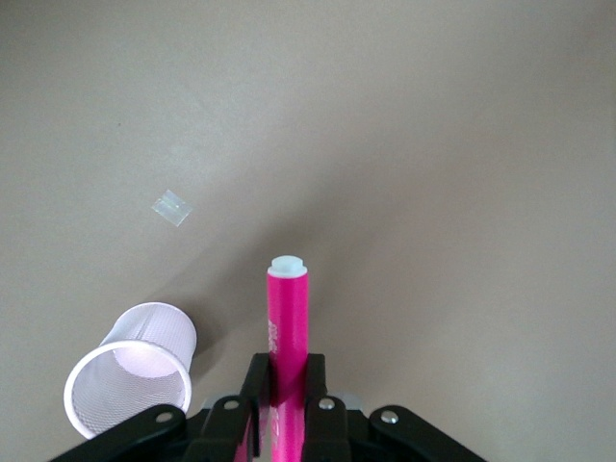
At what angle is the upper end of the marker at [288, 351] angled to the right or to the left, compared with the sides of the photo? 1 degree left.
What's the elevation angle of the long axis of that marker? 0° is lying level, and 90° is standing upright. 2 degrees.
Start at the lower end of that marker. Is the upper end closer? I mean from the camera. Yep.
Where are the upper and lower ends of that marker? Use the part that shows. [287, 256] and [289, 461]
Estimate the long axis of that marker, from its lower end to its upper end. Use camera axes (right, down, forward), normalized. [0.00, -0.98, -0.19]
